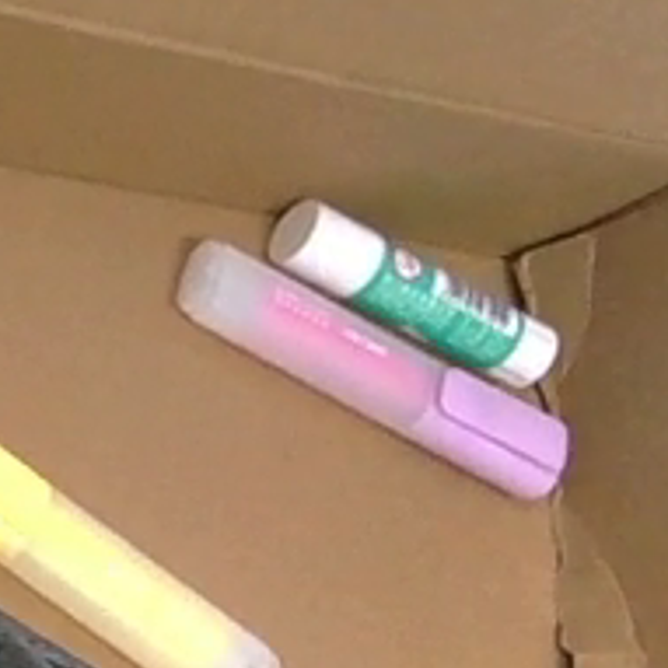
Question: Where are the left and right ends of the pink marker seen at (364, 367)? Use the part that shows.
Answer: (183, 270) and (563, 474)

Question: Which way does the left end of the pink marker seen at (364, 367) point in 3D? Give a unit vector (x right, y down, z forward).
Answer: [-0.76, -0.46, -0.47]

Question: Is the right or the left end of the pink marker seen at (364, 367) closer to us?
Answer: Left

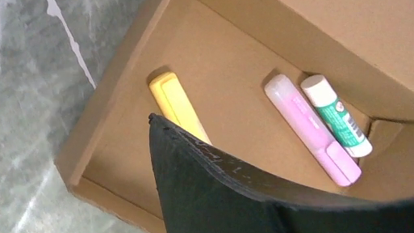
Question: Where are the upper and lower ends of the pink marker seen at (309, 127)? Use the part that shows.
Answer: (272, 78) and (351, 183)

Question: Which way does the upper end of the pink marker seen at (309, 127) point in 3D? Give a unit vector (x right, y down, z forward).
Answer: [-0.55, -0.74, -0.39]

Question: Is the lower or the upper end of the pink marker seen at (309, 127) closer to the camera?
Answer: Upper

